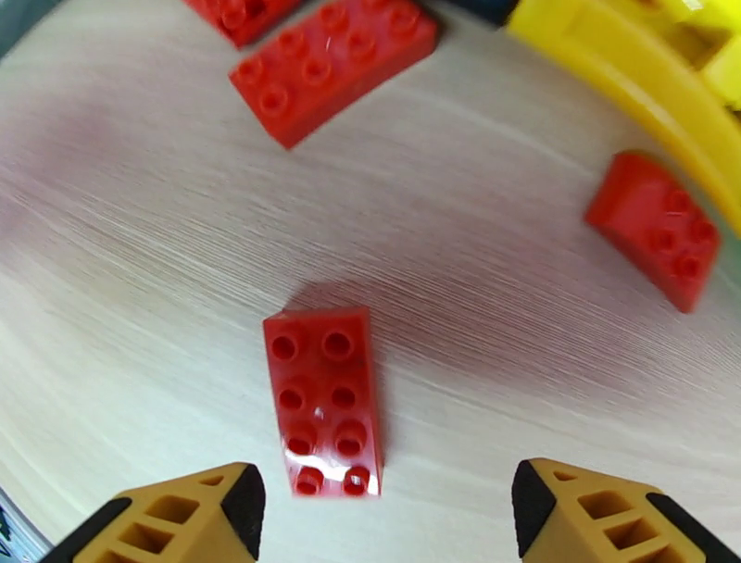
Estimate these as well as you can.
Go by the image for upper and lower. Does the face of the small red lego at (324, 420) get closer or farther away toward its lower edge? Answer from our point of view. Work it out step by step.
Normal (right, down, forward): x=-0.09, y=0.07, z=-0.99
Result: farther away

